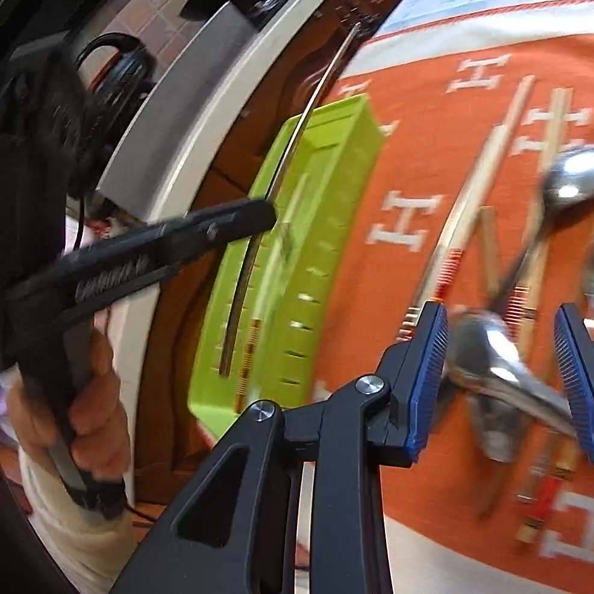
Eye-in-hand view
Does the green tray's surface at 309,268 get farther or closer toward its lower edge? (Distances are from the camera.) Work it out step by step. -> Normal (right, down, forward): [0.66, 0.15, -0.73]
Result: Farther
